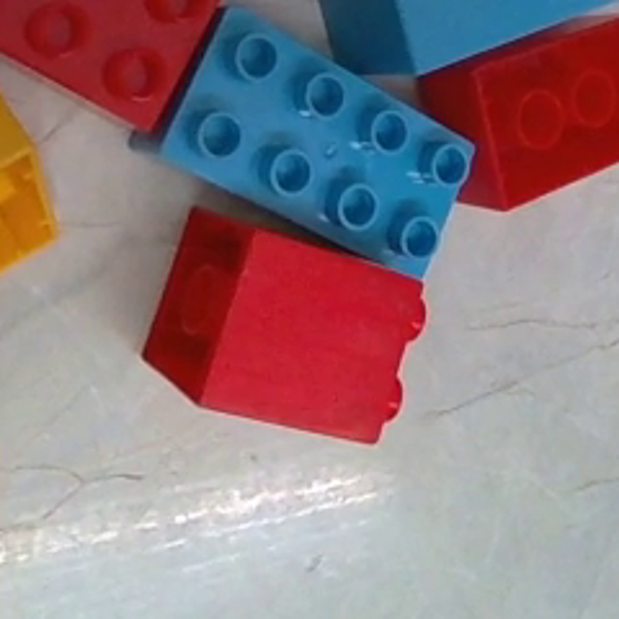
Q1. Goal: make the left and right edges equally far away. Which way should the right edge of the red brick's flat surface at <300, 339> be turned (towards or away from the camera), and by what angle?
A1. Turn it towards the camera by 28 degrees.

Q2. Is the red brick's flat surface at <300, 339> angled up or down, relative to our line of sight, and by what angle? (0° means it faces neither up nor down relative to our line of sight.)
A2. Down by 15 degrees.

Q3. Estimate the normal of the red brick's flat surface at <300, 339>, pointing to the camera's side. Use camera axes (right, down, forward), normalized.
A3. x=0.46, y=0.20, z=-0.87

